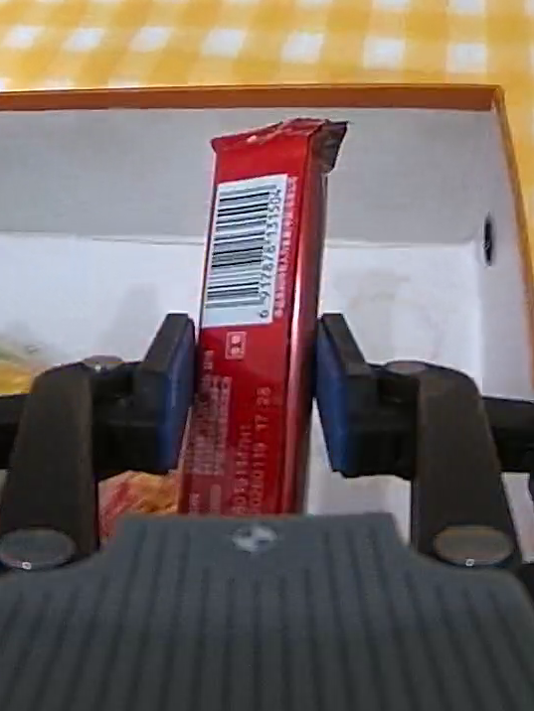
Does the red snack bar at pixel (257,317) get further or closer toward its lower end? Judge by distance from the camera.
closer
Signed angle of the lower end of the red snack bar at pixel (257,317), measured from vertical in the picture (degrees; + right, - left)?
-7
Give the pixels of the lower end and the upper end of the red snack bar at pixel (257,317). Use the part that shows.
(233,517) and (280,115)
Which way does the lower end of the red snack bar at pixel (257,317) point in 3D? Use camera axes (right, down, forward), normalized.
(-0.11, 0.96, -0.26)
